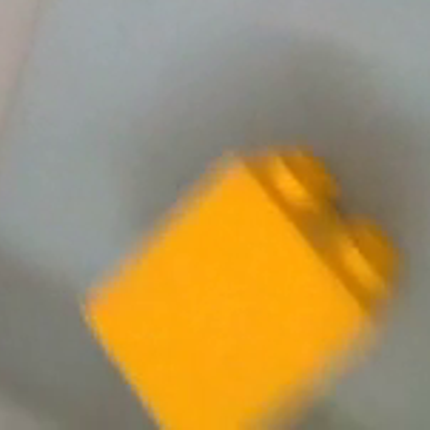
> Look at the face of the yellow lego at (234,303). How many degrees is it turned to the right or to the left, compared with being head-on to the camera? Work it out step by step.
Normal (right, down, forward): (-0.29, 0.09, -0.95)
Result: 16 degrees left
